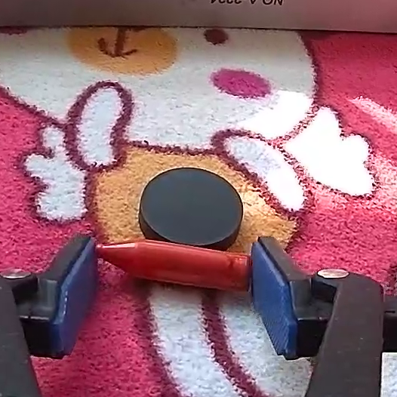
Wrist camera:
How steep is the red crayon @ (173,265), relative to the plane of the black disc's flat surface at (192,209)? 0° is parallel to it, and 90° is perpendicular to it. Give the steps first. Ends: right (249,276); left (97,252)
Axis, left to right (right, down, forward): [0.99, 0.15, 0.02]
Other normal: [0.09, -0.67, -0.74]
Result: 1°
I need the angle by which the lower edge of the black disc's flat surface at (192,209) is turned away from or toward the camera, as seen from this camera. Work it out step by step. Normal (right, down, forward): [0.09, -0.67, -0.74]
Result: 41° toward
